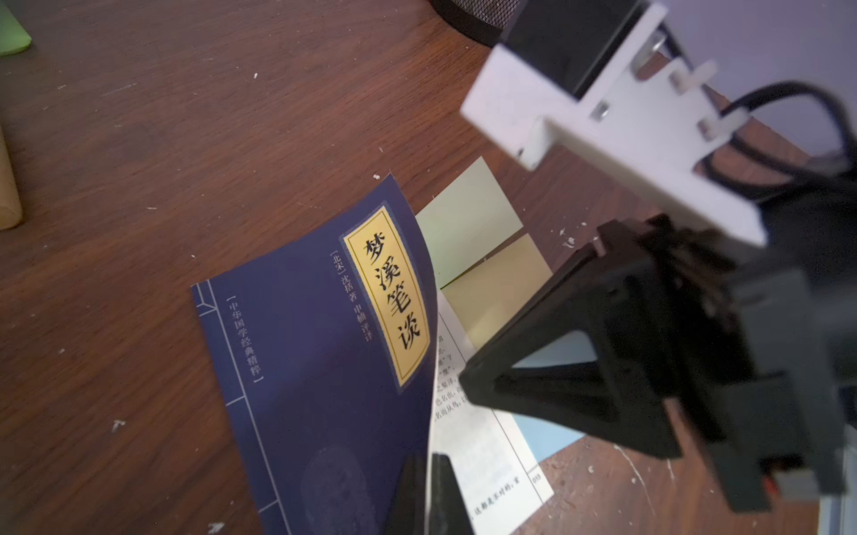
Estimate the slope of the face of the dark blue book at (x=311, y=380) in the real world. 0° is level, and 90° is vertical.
0 degrees

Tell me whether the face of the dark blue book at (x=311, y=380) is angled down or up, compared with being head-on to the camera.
up

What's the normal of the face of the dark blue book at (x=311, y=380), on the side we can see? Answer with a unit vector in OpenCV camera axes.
x=0.20, y=-0.45, z=-0.87

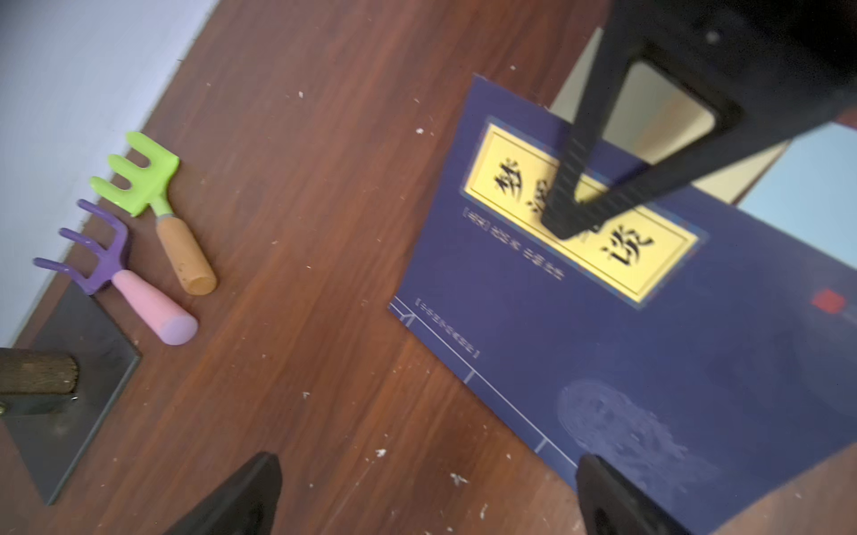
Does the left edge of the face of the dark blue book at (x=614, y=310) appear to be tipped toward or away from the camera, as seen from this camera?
away

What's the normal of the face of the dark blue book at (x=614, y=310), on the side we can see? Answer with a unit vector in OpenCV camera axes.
x=-0.65, y=0.21, z=-0.73

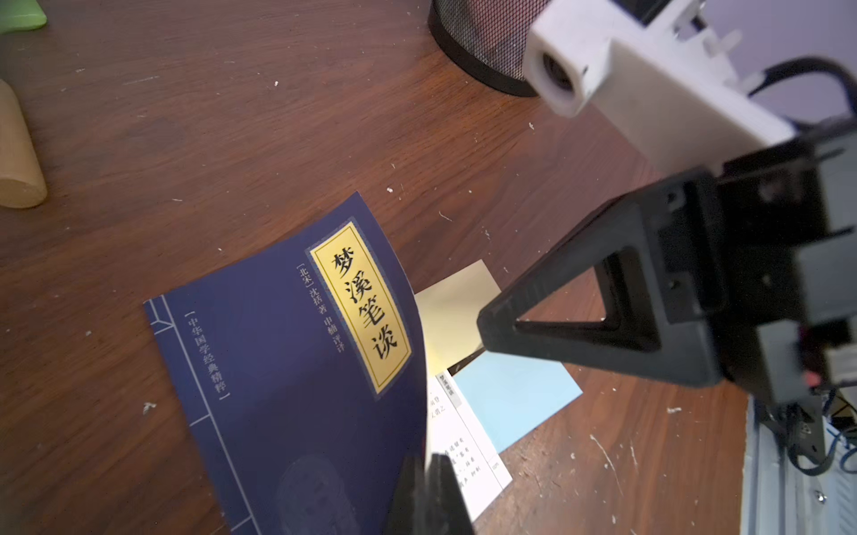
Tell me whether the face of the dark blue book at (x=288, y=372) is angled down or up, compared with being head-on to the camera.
up

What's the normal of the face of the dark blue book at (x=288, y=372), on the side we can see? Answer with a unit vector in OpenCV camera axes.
x=0.33, y=-0.45, z=-0.83

